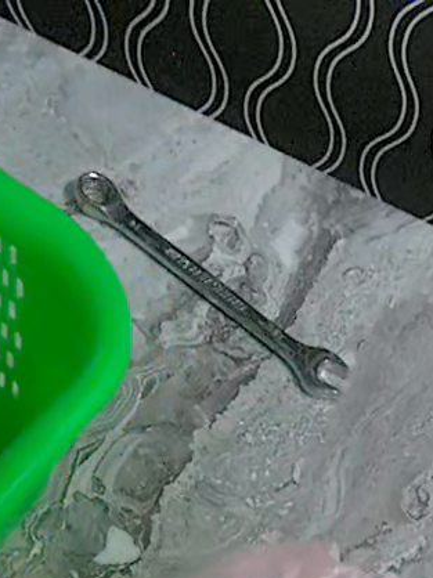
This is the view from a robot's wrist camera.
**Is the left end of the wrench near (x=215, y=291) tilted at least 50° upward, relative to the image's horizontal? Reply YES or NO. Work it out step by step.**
Ends: left (x=73, y=180); right (x=340, y=391)
Result: NO

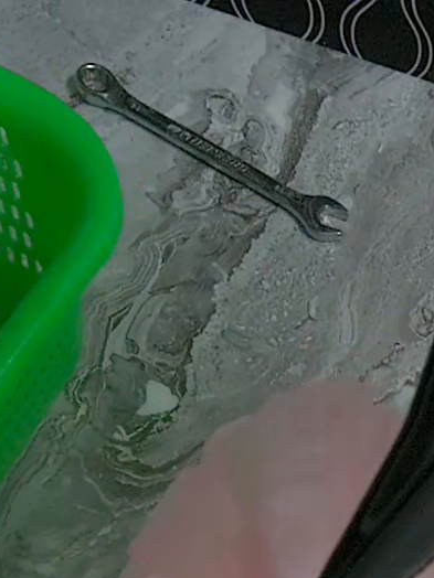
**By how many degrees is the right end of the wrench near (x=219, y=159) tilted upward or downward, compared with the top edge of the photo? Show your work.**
Ends: right (x=343, y=231); left (x=72, y=74)
Result: 30° downward.

